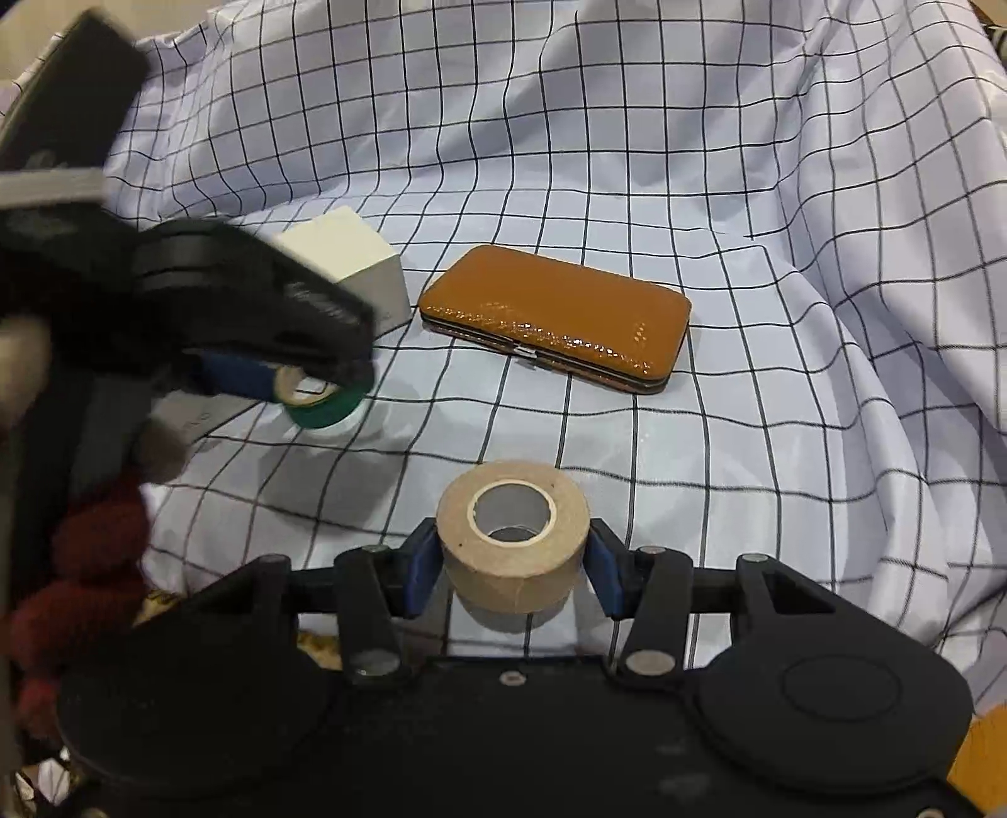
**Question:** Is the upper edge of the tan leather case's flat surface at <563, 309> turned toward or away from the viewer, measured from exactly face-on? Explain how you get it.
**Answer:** Normal (right, down, forward): [-0.09, -0.60, -0.79]
Result: Away

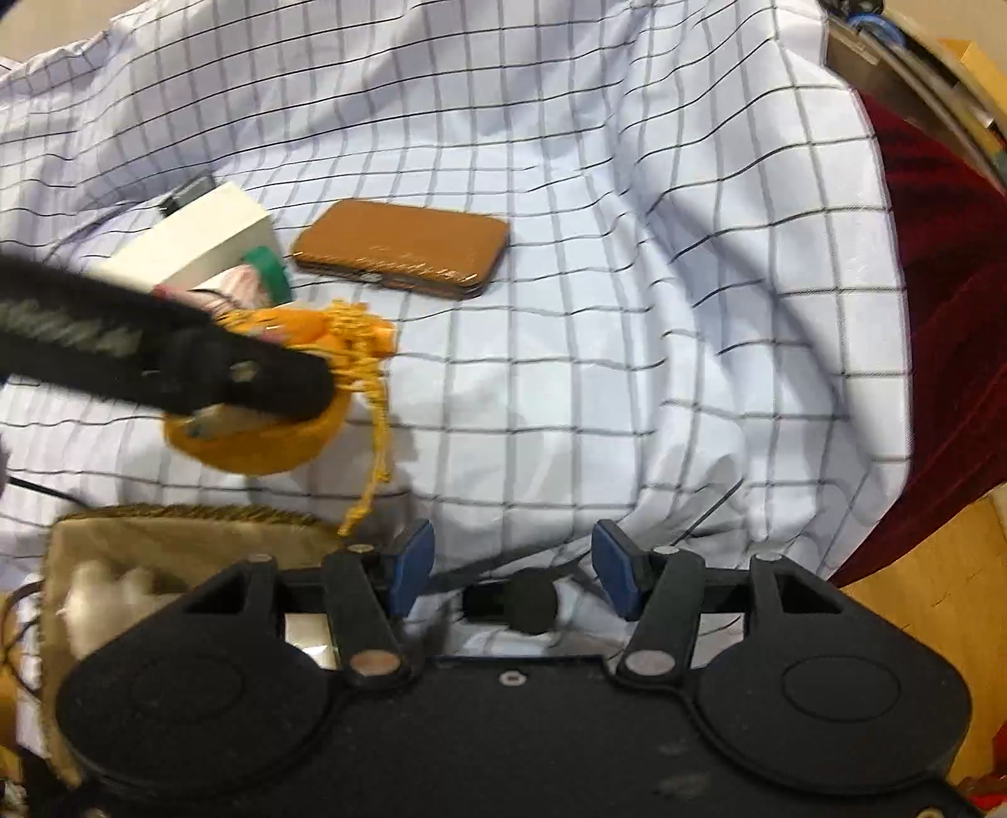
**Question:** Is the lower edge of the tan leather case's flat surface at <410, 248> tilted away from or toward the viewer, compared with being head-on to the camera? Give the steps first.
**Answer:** Normal (right, down, forward): [0.01, -0.53, -0.85]
Result: Toward

